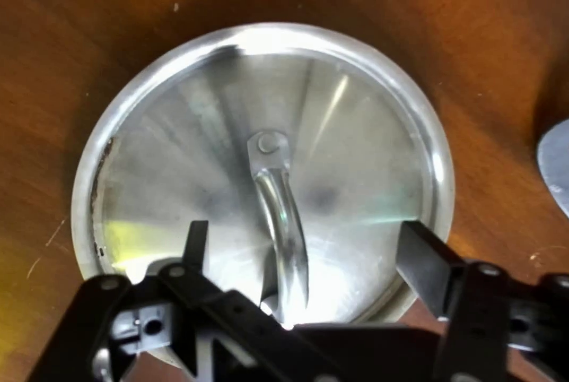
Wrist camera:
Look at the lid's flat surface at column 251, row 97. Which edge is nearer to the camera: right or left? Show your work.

Normal (right, down, forward): [0.23, 0.34, -0.91]
Result: left

